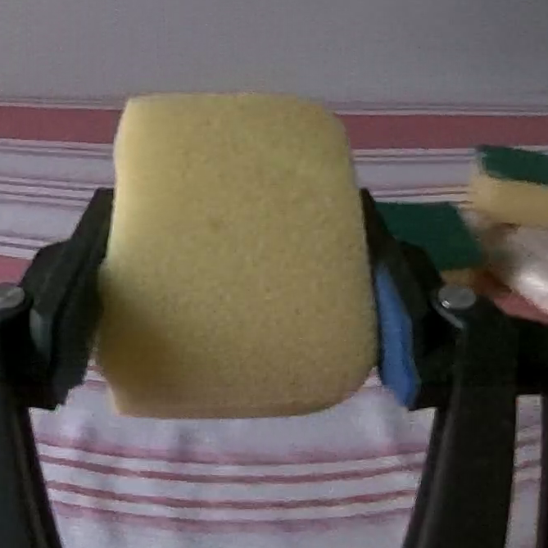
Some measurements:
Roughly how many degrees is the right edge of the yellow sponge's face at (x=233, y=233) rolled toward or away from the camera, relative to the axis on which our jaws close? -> 1° away
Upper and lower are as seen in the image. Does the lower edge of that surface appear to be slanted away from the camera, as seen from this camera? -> No
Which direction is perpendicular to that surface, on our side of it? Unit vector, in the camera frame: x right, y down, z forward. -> x=0.11, y=-0.24, z=-0.97
